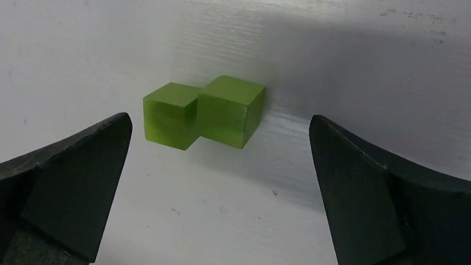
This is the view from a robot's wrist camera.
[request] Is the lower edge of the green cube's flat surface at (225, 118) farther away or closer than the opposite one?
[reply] Farther away.
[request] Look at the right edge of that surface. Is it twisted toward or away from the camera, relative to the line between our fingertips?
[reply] Toward.
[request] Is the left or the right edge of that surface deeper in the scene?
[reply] Left.
